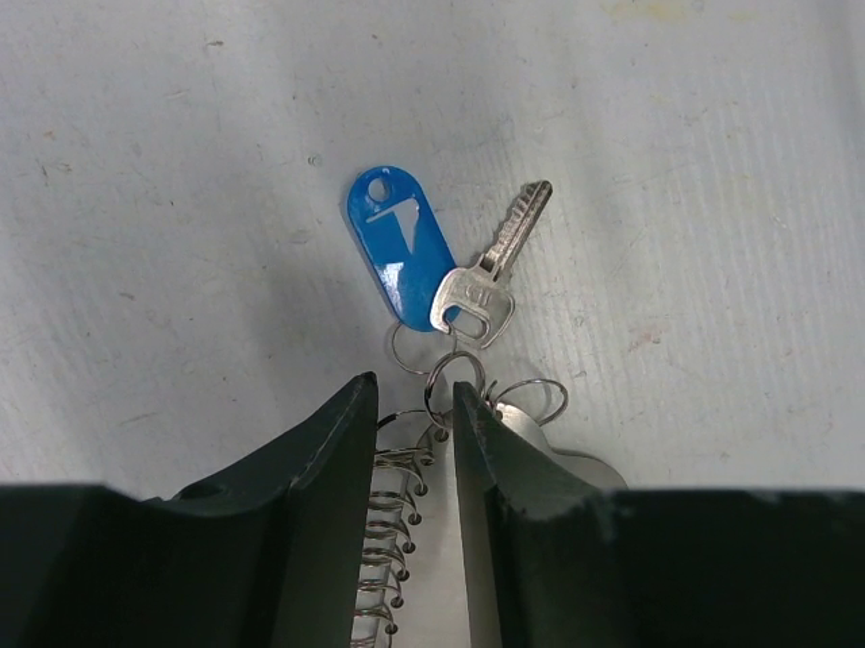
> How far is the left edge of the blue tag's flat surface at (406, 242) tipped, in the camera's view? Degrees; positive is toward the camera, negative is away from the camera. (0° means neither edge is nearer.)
4
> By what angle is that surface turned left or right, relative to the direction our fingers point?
10 deg right
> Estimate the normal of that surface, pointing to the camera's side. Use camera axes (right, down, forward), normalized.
(0.12, 0.14, -0.98)
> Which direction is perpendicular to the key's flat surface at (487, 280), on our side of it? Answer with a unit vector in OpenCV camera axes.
(0.24, 0.19, -0.95)
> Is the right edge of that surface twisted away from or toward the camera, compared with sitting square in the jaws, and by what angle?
15 deg away from the camera
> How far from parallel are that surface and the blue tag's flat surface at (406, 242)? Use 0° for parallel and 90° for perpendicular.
8 deg
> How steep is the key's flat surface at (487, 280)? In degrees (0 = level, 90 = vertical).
7 deg
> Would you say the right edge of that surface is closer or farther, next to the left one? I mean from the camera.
Farther
